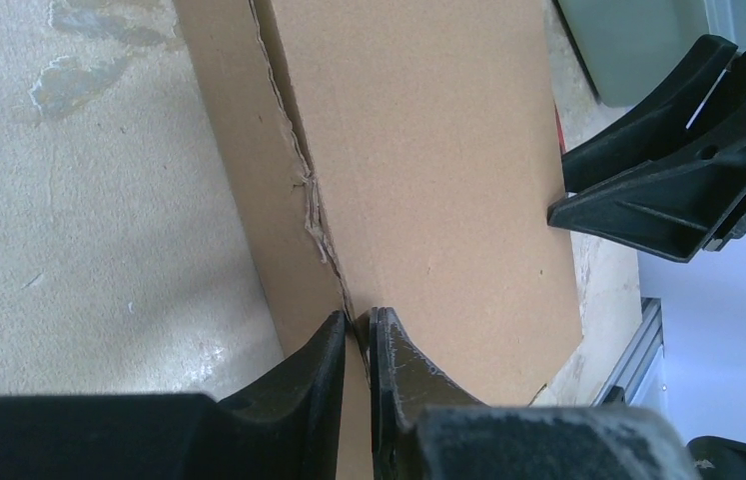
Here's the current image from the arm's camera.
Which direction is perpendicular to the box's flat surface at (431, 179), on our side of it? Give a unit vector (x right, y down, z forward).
[0.67, 0.01, -0.74]
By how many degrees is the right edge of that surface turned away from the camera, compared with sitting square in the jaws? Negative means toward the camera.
43
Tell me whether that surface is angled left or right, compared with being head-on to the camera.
Right
